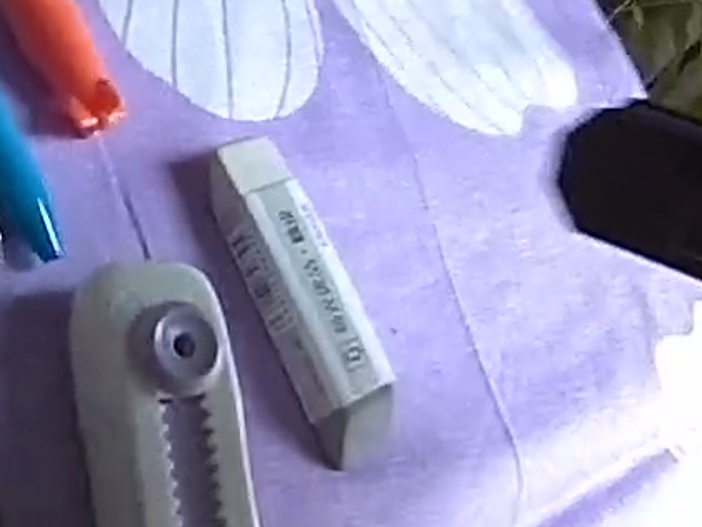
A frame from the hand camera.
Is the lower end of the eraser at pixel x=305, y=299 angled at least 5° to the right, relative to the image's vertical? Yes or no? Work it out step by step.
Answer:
Ends: lower x=372, y=457; upper x=232, y=143
Result: Yes.
